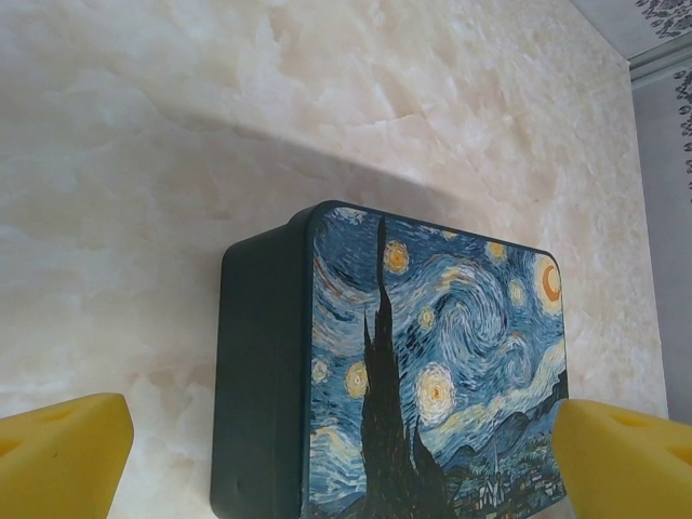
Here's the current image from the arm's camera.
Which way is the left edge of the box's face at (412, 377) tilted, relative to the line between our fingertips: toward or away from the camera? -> Toward
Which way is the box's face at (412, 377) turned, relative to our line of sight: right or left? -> Right
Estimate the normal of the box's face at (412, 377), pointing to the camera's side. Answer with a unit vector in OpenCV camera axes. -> x=0.62, y=-0.13, z=-0.77
